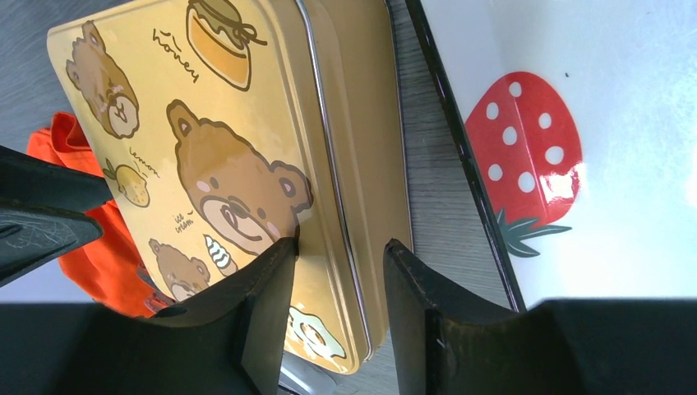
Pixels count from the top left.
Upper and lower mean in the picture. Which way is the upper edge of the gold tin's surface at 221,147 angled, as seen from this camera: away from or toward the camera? toward
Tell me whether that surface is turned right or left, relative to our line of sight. left
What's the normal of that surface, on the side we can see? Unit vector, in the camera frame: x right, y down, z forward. x=-0.52, y=0.46, z=-0.72
